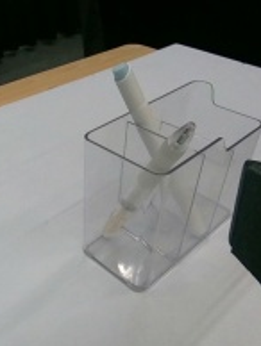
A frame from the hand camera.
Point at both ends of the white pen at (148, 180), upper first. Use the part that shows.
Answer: (193, 123) and (105, 235)
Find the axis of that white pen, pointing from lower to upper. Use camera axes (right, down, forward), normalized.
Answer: (0.40, -0.58, -0.71)
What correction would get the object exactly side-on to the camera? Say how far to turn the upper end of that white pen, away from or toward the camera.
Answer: Turn it away from the camera by 46°
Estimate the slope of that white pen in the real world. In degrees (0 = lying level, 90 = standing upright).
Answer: 66°
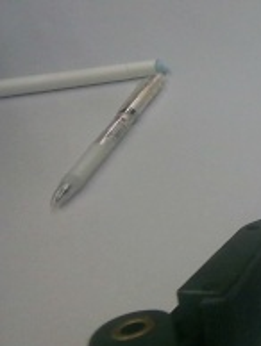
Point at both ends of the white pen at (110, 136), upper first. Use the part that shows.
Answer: (162, 73) and (53, 206)
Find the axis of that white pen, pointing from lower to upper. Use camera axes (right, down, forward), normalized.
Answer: (0.45, -0.73, 0.51)
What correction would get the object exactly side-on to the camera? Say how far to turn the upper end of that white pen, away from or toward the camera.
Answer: Turn it toward the camera by 34°
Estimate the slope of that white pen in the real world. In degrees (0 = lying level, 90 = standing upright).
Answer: 0°
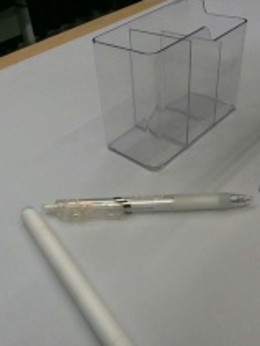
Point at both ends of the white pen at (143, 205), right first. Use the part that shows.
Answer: (251, 198) and (43, 211)
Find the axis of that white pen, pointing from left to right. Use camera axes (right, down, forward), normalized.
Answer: (1.00, -0.08, -0.05)
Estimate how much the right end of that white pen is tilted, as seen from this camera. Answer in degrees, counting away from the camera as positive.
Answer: -1
